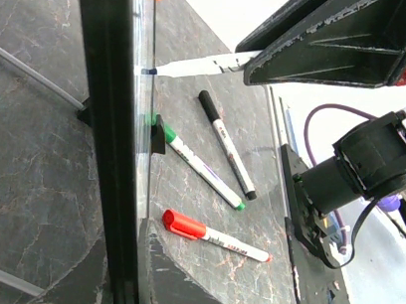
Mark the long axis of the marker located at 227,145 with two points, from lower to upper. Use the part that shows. 253,199 and 201,91
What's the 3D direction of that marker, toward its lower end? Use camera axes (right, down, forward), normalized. [0.38, 0.84, -0.39]
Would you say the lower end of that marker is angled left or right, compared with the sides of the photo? right
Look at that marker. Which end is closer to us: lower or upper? lower
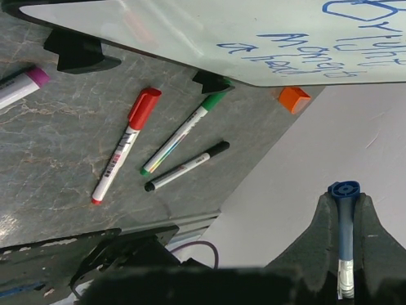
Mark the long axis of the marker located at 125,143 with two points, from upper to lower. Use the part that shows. 153,87 and 94,203
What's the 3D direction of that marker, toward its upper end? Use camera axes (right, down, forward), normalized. [0.42, -0.72, -0.55]
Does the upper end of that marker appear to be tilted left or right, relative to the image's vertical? right
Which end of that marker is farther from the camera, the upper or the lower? lower
